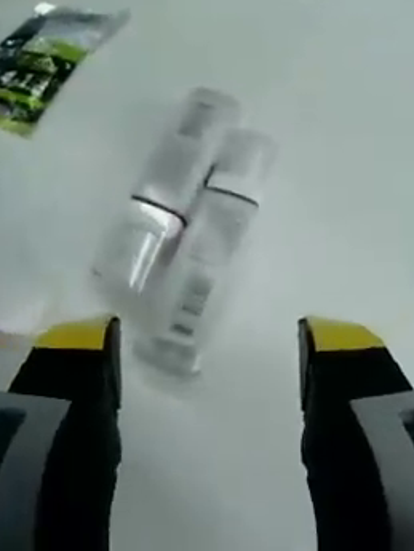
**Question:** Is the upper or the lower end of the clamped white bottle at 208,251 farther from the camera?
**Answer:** upper

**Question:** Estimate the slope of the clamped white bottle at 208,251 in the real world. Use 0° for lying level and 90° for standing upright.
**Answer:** 2 degrees

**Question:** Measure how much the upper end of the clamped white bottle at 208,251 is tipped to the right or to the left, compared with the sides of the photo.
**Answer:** right by 20 degrees

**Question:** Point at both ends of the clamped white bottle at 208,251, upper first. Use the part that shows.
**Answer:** 251,130 and 164,370

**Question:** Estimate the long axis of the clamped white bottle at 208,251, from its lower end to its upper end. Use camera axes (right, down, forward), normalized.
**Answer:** [0.32, -0.92, 0.23]

